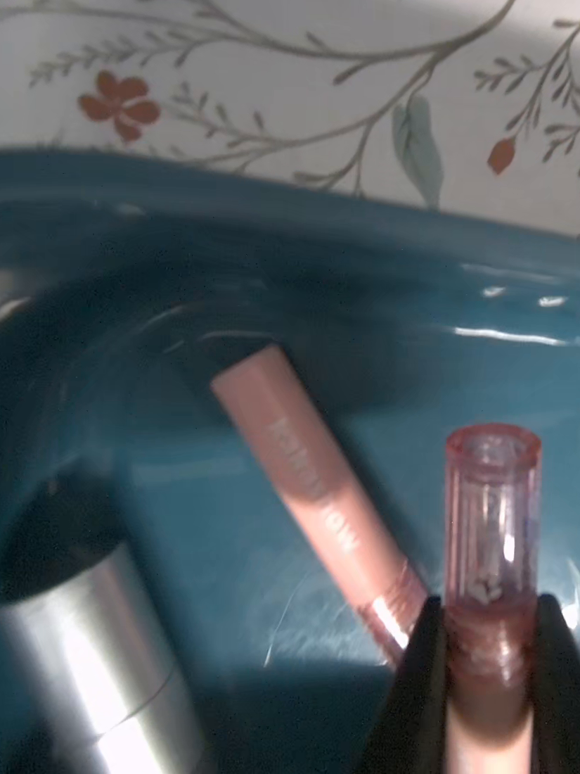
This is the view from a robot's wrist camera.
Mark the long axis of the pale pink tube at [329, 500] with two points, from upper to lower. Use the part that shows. [244, 359] and [417, 648]
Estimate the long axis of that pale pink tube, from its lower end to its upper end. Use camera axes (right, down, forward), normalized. [-0.51, -0.86, -0.06]
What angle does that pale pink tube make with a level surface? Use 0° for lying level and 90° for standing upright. 1 deg
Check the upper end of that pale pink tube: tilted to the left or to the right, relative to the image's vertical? to the left
